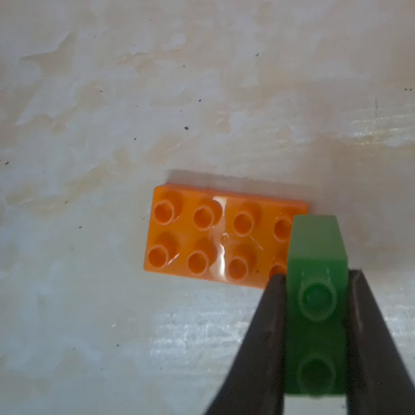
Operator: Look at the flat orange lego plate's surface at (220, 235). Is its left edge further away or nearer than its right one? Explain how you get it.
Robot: Normal (right, down, forward): [-0.34, 0.18, -0.92]
Result: further away
